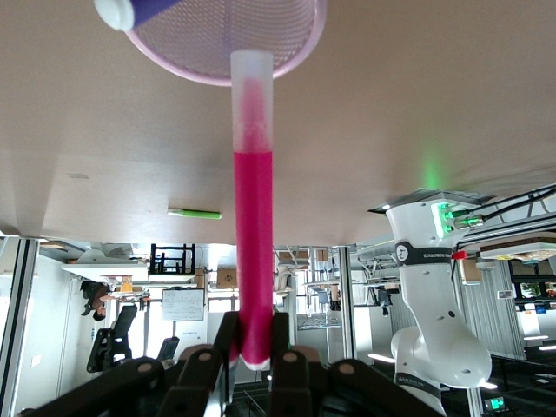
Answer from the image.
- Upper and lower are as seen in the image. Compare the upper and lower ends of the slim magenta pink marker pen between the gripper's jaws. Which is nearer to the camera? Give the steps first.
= Ends: upper (250, 50); lower (256, 370)
Axis, lower to upper (right, down, forward): x=0.00, y=-0.97, z=-0.26
Result: Upper
